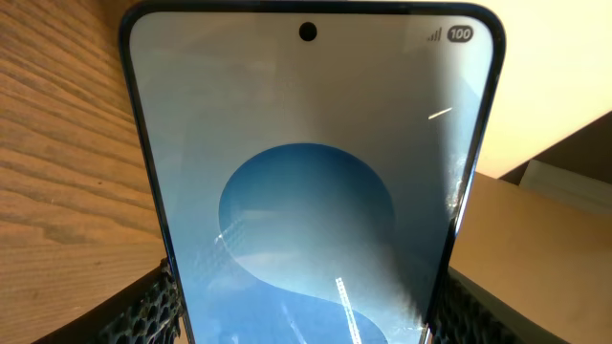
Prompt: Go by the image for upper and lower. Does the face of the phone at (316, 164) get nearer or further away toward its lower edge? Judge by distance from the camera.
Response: Further away.

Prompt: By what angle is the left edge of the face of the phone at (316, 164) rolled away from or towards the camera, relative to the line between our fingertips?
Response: 2° away.

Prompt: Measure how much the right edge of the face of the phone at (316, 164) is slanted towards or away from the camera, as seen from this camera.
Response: 1° towards.

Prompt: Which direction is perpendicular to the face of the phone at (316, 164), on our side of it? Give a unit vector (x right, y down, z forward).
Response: [-0.04, 0.40, -0.92]

